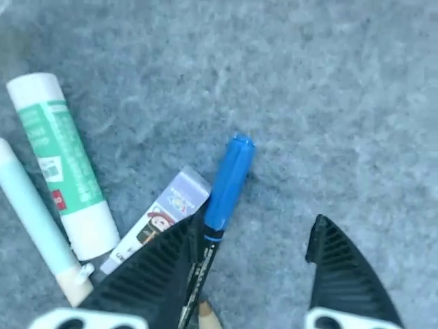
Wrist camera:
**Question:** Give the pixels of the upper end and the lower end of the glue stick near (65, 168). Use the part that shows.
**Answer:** (25, 74) and (102, 254)

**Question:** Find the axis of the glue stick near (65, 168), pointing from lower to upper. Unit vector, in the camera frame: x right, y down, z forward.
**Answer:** (-0.35, -0.93, -0.10)

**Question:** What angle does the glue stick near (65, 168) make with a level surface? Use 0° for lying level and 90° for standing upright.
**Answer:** 1 degree

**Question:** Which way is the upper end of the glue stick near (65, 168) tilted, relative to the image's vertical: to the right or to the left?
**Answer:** left

